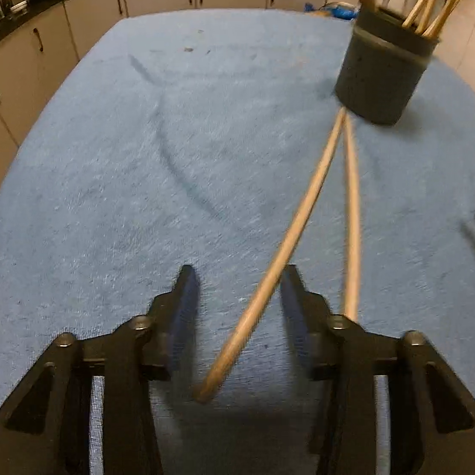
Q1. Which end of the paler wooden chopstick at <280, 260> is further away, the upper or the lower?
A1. The upper end

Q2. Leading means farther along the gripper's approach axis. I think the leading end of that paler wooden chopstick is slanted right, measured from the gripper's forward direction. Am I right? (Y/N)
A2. Y

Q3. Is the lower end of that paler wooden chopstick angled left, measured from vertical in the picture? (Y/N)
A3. Y

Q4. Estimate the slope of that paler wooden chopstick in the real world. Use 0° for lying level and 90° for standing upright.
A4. 0°

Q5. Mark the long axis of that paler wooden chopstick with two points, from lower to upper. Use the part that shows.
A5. <200, 402> and <346, 109>

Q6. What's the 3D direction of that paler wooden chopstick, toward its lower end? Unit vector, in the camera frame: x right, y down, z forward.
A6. [-0.48, 0.77, -0.42]

